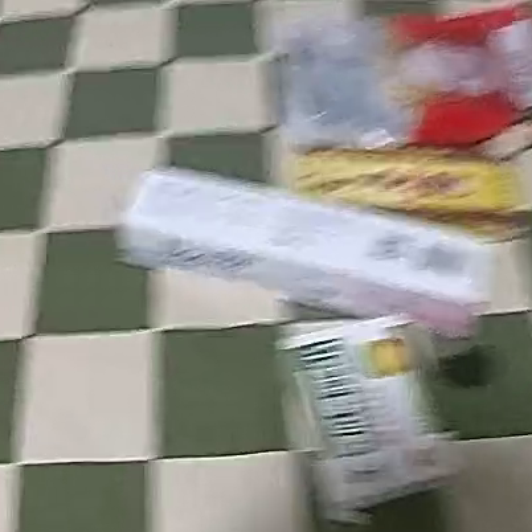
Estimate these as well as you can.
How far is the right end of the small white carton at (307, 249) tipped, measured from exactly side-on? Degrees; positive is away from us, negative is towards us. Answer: -8
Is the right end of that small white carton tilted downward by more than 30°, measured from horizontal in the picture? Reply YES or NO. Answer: NO
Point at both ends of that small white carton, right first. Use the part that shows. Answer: (490, 294) and (123, 206)
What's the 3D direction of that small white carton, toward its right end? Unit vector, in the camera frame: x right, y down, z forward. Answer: x=0.96, y=0.23, z=-0.18
